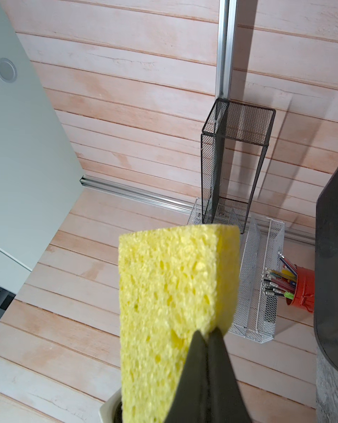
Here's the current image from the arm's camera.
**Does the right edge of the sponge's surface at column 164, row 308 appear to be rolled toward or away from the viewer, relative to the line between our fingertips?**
Toward.

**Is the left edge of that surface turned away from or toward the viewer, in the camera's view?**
Away.

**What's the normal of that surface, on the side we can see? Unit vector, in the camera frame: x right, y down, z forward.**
x=-0.79, y=-0.07, z=-0.61

